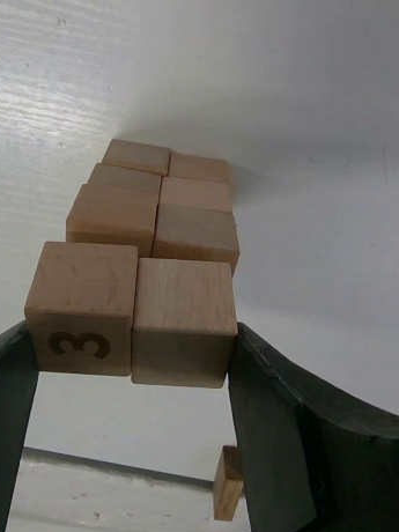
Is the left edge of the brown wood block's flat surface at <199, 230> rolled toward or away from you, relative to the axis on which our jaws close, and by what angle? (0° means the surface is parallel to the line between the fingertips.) Toward me by 9°.
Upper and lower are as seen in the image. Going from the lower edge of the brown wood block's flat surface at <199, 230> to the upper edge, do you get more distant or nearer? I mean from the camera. More distant.
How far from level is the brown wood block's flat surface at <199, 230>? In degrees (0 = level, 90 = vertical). 89°.
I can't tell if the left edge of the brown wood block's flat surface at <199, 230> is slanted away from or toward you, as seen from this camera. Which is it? Toward me.
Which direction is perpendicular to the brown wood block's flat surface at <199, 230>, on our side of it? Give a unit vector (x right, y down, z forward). x=0.21, y=-0.82, z=-0.54
